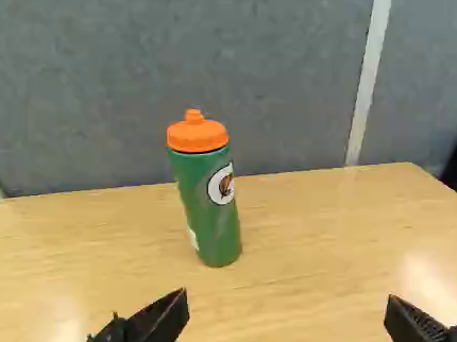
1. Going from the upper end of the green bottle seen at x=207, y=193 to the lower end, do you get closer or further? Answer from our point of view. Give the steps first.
Ends: lower x=221, y=266; upper x=192, y=109
Axis, upper to lower (right, down, forward): [0.08, 0.92, 0.39]
Result: further
